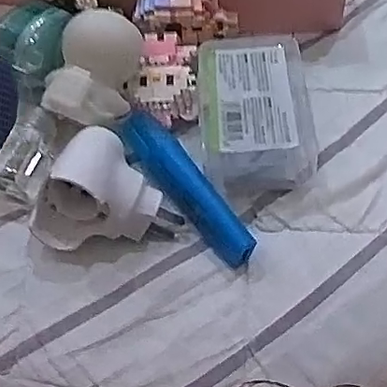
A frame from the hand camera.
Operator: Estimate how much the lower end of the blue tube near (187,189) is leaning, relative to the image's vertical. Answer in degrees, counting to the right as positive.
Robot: 39
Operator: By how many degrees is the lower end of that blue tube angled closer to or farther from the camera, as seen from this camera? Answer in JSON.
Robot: {"direction": "closer", "degrees": 25}
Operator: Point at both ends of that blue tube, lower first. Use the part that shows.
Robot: (248,260) and (130,114)
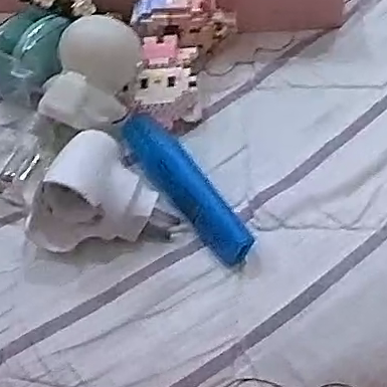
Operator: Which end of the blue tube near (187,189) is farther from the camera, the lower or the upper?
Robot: the upper end
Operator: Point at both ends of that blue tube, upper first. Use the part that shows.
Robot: (127,117) and (249,259)
